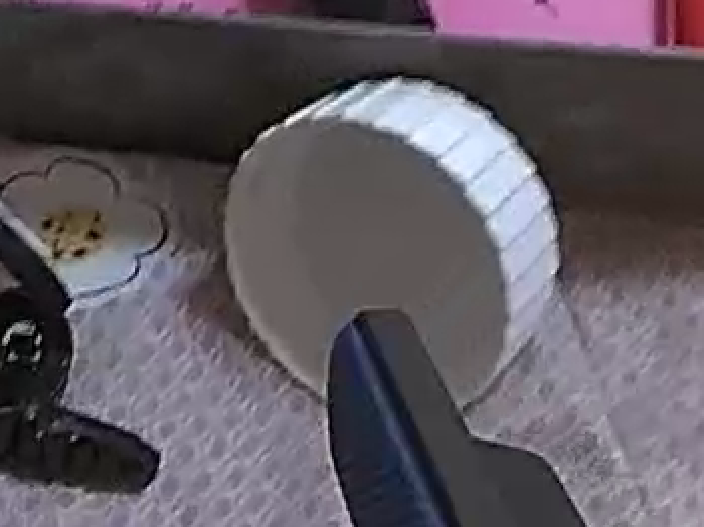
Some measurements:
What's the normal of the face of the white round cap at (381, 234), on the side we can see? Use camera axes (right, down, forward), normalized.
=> [-0.52, 0.41, -0.75]
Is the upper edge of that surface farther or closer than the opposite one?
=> Closer.
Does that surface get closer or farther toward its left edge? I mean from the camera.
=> Farther.
